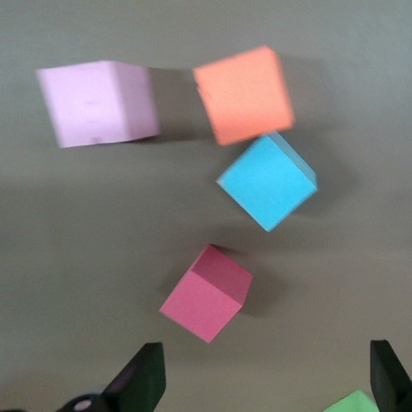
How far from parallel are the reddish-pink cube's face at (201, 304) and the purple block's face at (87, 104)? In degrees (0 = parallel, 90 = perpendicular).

1°

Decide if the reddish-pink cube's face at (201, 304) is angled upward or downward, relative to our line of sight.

down

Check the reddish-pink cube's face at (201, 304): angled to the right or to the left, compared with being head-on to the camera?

left

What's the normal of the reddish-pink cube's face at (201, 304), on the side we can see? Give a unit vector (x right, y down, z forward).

[-0.29, 0.30, -0.91]

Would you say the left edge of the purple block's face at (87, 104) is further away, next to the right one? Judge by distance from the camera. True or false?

true

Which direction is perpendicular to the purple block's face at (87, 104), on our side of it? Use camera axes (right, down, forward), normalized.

[-0.28, 0.30, -0.91]

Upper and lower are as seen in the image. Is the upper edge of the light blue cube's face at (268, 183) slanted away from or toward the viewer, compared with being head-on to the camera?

toward

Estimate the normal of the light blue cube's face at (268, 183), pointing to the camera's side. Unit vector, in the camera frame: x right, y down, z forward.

[-0.29, 0.32, -0.90]

